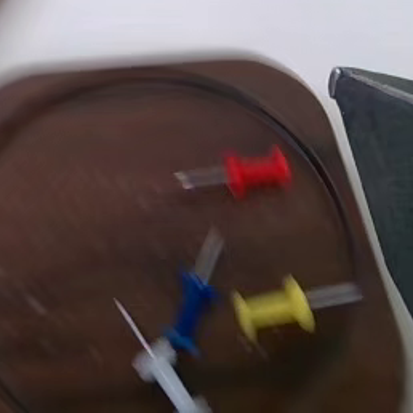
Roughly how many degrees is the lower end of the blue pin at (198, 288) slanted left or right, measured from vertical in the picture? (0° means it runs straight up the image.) Left by 18°.
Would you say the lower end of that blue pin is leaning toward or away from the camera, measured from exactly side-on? Toward the camera.
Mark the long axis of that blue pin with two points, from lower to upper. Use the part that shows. (178, 351) and (216, 229)
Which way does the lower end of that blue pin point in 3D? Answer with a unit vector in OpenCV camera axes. [-0.31, 0.85, -0.42]
